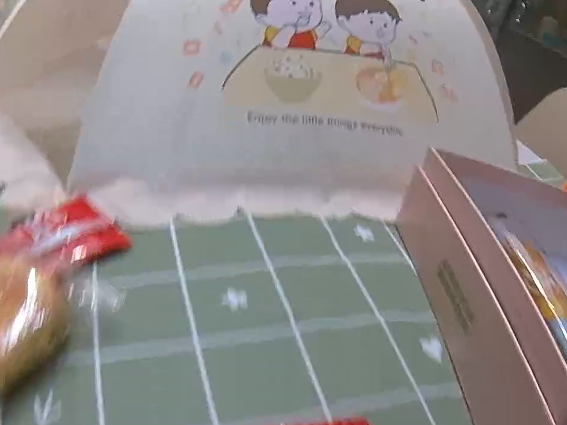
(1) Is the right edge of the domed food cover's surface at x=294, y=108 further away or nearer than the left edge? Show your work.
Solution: Normal (right, down, forward): [0.27, 0.01, -0.96]
Result: Further away
